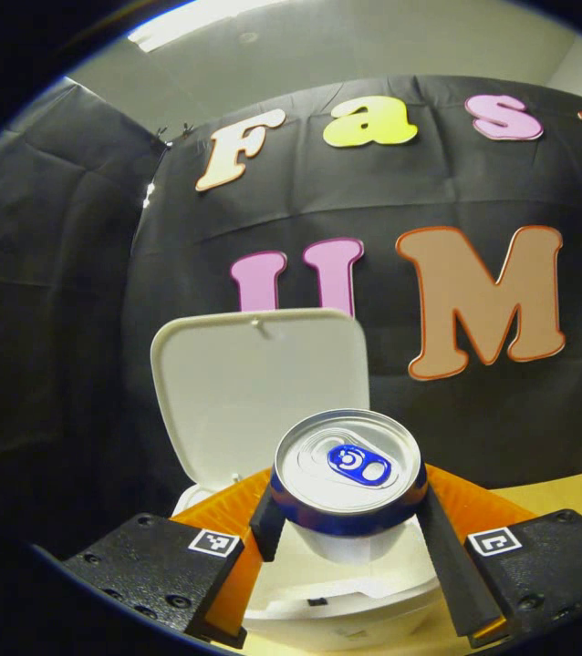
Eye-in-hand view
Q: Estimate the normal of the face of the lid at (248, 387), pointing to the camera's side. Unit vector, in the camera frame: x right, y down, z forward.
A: (0.12, 0.09, -0.99)
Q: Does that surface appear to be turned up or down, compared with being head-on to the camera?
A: Down.
